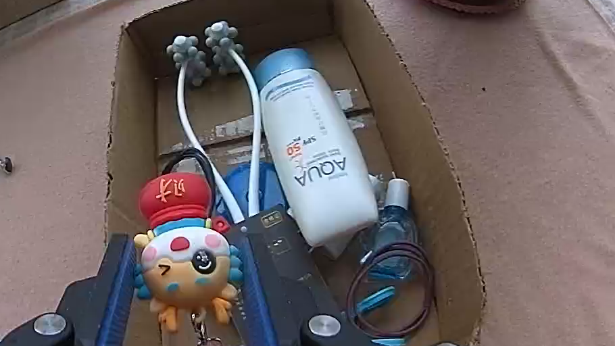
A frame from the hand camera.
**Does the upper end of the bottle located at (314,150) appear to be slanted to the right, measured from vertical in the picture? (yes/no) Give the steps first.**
Ends: upper (276,51); lower (347,250)
Result: No.

